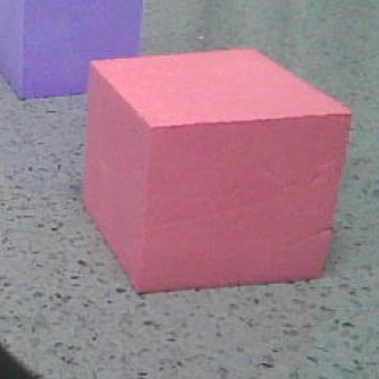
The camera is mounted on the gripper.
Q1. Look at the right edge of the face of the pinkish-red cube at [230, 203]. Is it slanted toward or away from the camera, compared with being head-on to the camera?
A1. Away

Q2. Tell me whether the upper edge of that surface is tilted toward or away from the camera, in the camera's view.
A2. Toward

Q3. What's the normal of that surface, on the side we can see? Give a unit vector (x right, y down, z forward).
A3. (0.36, 0.47, -0.81)

